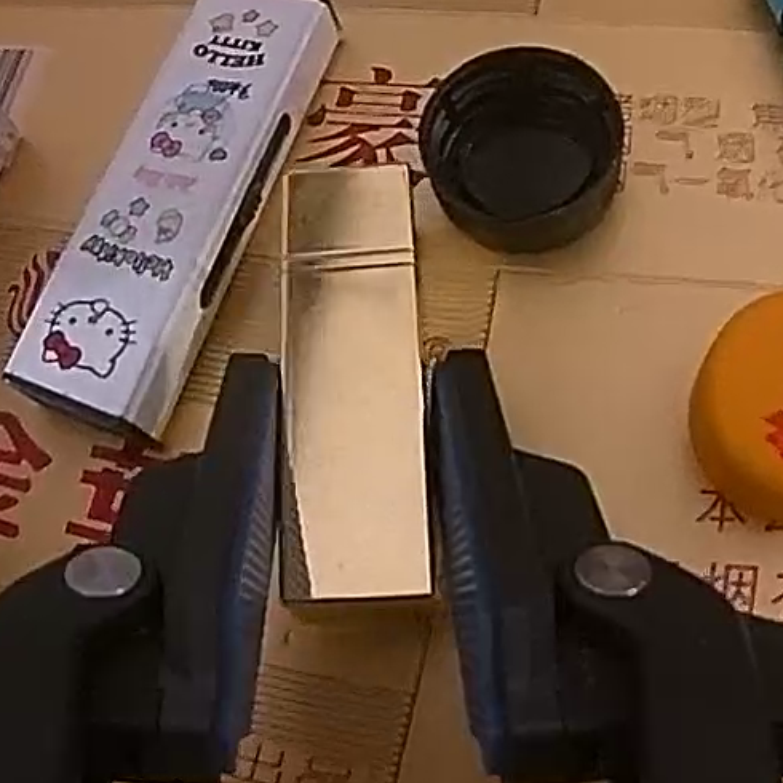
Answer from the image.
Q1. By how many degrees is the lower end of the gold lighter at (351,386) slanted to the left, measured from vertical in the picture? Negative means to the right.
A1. -1

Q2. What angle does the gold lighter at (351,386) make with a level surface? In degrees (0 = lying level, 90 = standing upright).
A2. 5 degrees

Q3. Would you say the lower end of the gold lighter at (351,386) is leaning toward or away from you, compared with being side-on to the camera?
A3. toward

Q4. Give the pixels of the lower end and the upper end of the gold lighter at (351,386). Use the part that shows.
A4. (356,605) and (347,165)

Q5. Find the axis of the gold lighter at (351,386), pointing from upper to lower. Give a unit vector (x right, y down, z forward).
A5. x=0.04, y=0.95, z=-0.31

